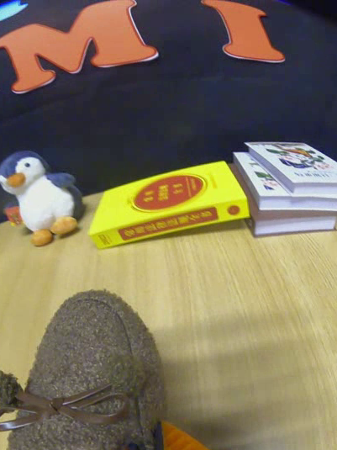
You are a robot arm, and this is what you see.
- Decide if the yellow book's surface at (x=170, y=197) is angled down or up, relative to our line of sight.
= up
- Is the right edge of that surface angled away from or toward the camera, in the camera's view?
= toward
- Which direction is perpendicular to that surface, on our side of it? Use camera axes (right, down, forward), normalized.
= (-0.29, -0.76, -0.57)
